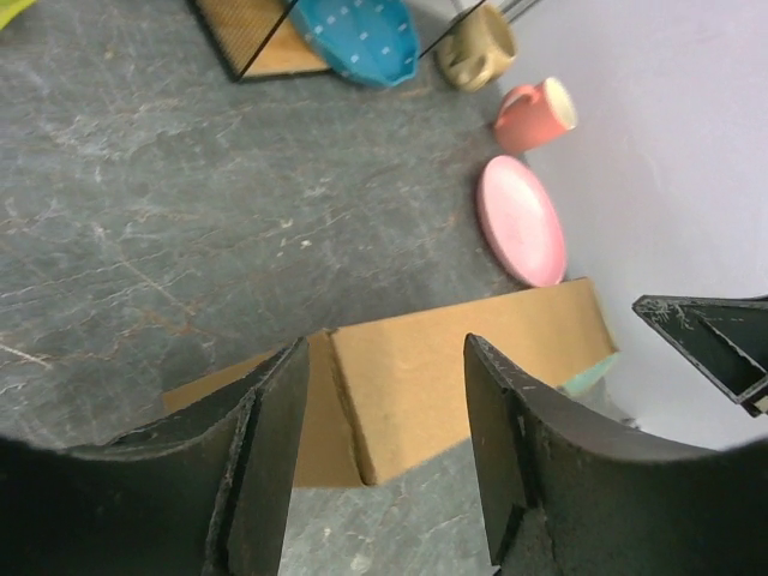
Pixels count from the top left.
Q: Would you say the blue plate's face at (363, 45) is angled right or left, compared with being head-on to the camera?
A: right
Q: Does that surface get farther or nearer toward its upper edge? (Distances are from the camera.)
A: farther
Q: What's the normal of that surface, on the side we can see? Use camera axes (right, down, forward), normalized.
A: [0.66, -0.29, -0.69]
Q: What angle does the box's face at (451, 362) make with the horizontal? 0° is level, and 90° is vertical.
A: 2°
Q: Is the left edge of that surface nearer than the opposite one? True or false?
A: true
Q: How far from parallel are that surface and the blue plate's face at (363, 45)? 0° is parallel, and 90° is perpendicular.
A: 2°
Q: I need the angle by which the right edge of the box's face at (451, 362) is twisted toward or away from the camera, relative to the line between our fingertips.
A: away from the camera by 41°
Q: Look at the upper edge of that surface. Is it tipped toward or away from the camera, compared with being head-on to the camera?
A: away from the camera
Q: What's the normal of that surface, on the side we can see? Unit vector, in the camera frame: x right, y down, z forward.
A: [0.65, -0.32, -0.69]
